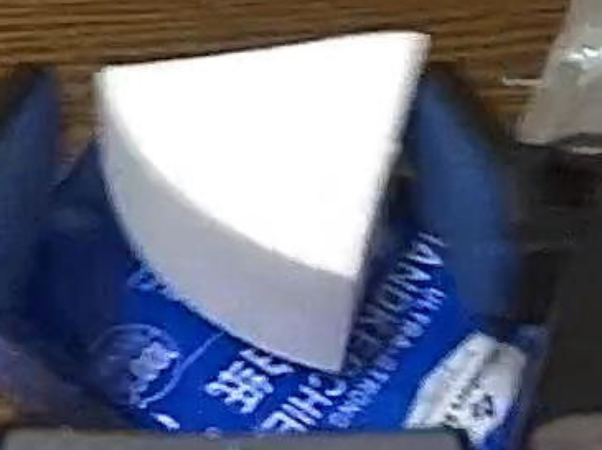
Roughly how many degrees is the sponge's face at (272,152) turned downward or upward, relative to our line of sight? 32° up
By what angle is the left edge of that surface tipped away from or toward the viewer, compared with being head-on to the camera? 3° away
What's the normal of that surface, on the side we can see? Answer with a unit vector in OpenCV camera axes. (-0.02, -0.48, -0.88)
